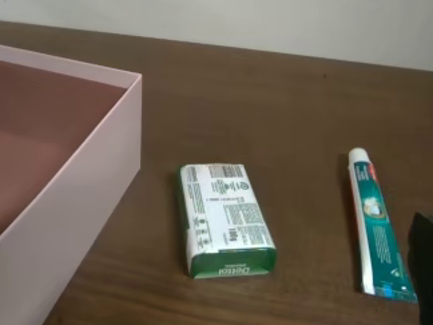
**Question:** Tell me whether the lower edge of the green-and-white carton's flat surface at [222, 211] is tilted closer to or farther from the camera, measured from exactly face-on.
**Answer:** closer

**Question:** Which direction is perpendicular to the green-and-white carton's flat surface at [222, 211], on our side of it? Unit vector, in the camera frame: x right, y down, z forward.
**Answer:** (0.07, -0.77, -0.63)

